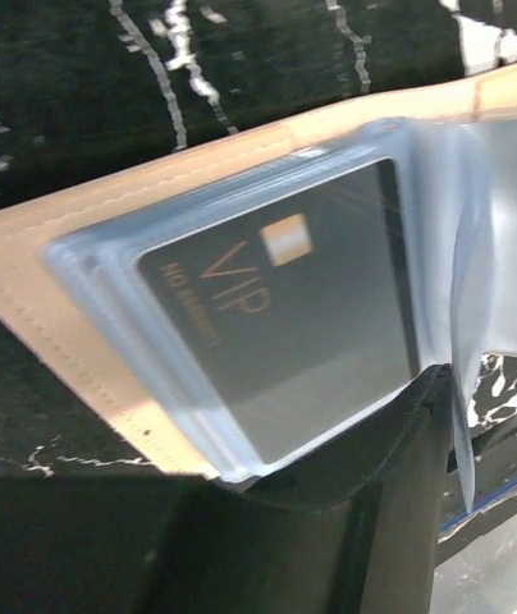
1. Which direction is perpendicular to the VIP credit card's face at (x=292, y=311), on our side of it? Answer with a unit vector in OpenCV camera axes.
[0.32, 0.63, -0.71]
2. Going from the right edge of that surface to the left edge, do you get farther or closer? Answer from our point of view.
closer
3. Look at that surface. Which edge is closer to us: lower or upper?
upper
